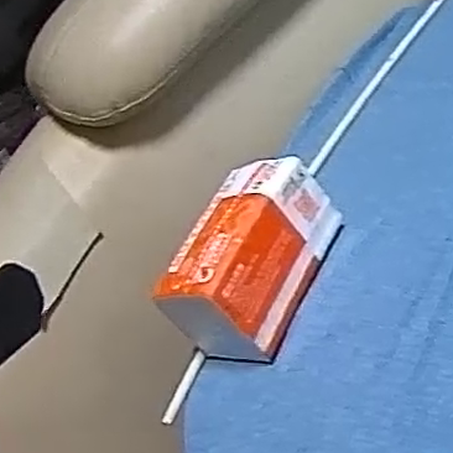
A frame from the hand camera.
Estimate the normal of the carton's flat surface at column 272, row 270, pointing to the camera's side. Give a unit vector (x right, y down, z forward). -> (0.53, -0.11, -0.84)
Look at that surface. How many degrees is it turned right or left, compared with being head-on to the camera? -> Right by 35°
